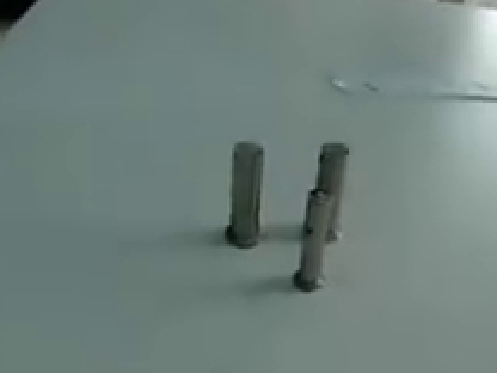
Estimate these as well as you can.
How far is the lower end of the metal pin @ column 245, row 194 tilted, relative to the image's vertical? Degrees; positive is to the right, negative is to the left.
-3
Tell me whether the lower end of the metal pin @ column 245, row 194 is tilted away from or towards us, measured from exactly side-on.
away
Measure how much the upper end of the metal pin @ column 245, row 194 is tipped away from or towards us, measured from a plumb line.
away by 3°
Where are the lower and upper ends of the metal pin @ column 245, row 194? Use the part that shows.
column 243, row 247 and column 249, row 142
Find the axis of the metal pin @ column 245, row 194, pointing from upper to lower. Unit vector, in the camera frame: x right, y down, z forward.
x=-0.05, y=0.86, z=0.50
